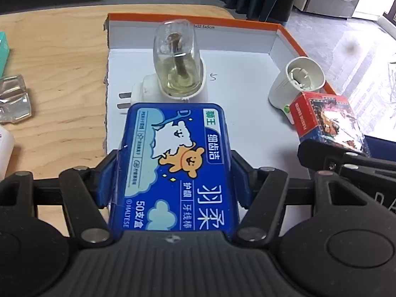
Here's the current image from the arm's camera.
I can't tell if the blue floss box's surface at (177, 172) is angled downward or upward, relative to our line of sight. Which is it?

up

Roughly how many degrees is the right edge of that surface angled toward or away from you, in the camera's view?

away by 1 degree

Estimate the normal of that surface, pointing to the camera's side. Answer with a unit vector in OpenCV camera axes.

[0.08, -0.58, -0.81]

